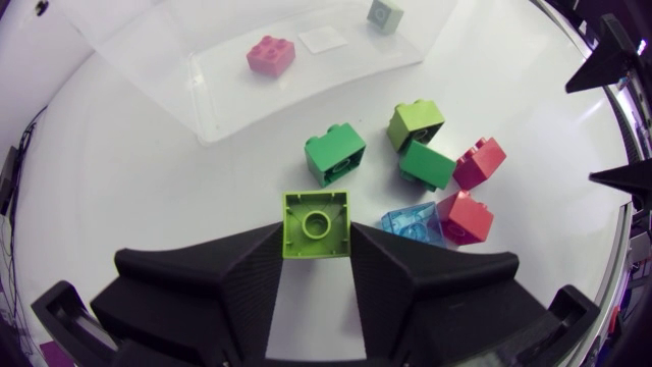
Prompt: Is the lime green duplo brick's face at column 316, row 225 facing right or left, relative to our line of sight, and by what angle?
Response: right by 1 degree

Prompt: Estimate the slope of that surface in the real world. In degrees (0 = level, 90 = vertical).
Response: 8 degrees

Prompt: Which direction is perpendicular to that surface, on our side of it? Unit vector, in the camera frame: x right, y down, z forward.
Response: [0.07, -0.20, -0.98]

